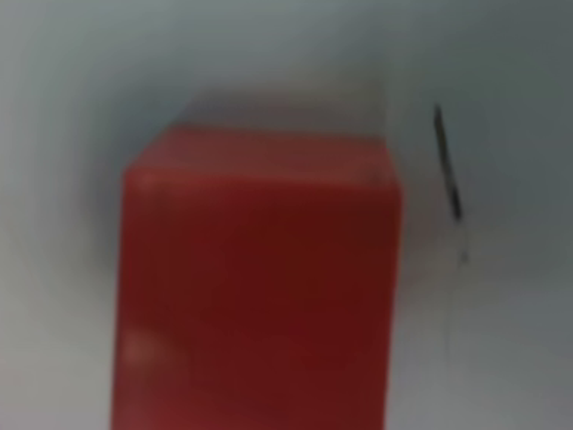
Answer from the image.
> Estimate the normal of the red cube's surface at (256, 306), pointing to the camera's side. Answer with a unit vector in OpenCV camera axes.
x=-0.01, y=0.22, z=-0.98
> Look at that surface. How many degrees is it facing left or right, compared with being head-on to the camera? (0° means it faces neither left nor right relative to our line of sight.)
2 degrees left
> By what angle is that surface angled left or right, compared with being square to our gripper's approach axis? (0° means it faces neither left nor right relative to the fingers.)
2 degrees left
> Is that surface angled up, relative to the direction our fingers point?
yes
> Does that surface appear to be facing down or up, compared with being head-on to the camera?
down
